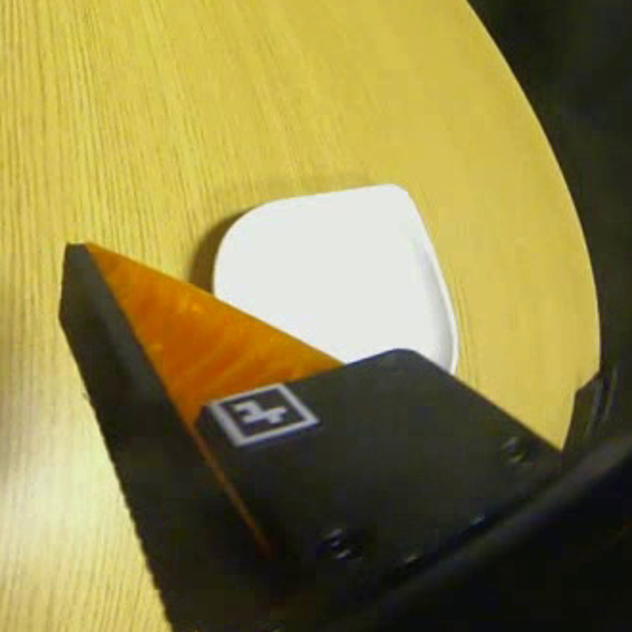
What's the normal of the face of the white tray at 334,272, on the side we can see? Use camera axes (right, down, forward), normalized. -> x=0.66, y=-0.19, z=-0.73
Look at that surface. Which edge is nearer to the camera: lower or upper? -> the lower edge
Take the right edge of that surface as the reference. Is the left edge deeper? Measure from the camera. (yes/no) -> no
